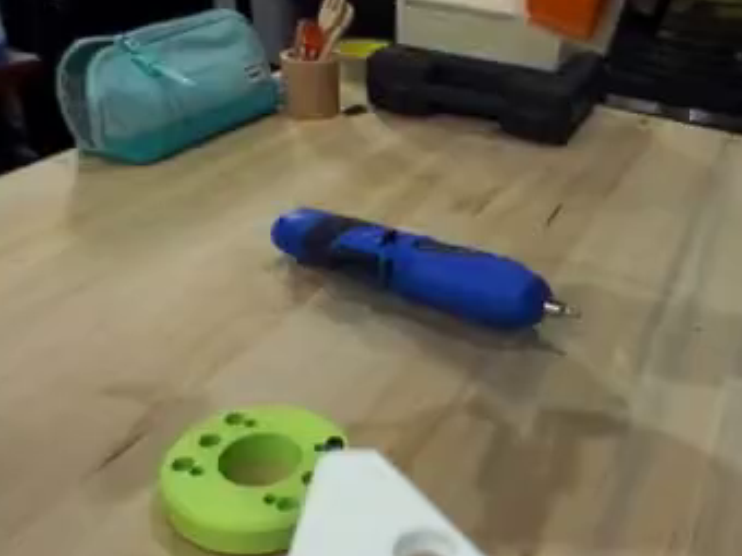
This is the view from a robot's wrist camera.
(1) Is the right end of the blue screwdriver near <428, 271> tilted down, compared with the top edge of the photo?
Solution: yes
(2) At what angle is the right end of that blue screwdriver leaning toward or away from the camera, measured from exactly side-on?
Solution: toward the camera by 26 degrees
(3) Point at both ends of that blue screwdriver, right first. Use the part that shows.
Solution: <574, 317> and <274, 222>
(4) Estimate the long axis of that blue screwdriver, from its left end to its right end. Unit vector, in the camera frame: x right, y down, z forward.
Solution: [0.84, 0.27, -0.48]
